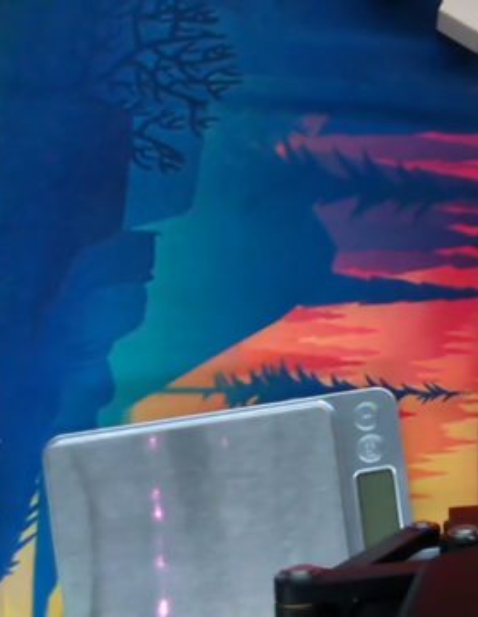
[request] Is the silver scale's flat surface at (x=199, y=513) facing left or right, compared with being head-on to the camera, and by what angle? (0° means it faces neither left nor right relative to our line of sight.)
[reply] Left by 14°
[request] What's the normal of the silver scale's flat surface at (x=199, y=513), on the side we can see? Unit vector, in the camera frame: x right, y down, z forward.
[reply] [-0.20, -0.05, -0.98]
